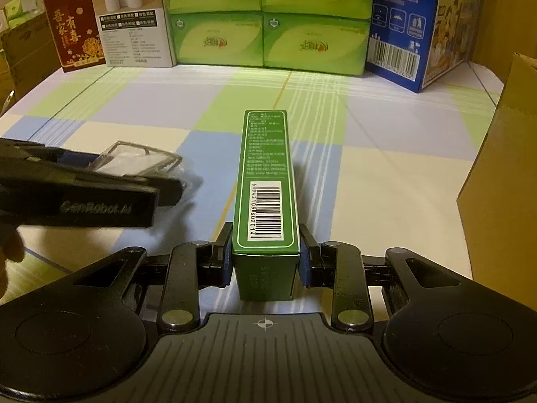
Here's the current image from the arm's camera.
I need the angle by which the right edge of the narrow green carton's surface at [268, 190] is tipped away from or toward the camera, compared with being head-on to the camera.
Toward by 2 degrees.
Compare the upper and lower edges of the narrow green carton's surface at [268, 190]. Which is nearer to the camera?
Lower.
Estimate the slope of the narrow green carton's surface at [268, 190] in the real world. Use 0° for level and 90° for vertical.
0 degrees.
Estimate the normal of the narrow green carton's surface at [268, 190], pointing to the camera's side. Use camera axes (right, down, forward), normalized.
[-0.02, -0.65, -0.76]
